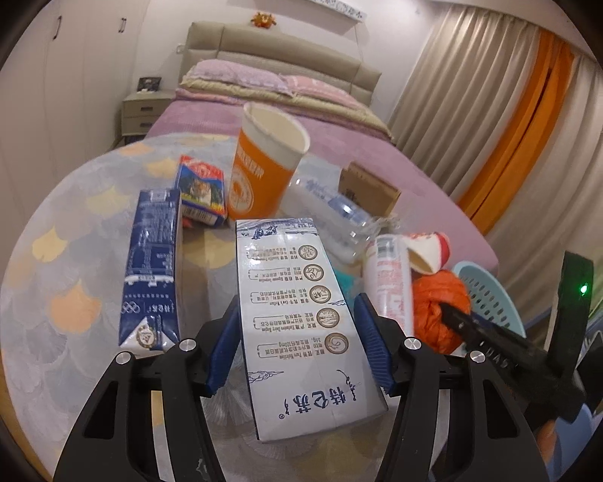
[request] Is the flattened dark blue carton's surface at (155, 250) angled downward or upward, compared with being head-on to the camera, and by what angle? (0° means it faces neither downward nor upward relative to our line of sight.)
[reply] up by 41°
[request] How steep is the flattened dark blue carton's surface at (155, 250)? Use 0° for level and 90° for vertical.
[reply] 4°
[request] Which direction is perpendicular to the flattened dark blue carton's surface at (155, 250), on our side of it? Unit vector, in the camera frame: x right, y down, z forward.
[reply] x=0.25, y=-0.67, z=-0.70
